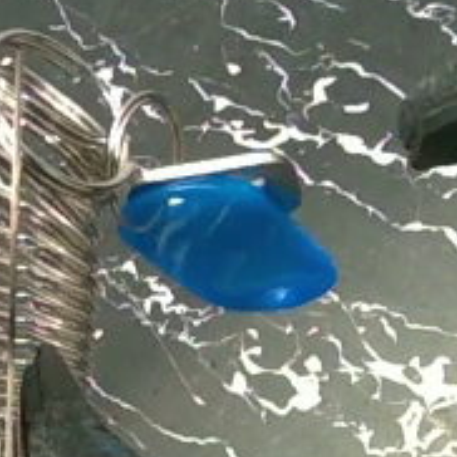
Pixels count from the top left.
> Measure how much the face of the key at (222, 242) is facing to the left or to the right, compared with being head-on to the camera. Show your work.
Normal (right, down, forward): [-0.01, 0.70, -0.71]
Result: 1 deg left
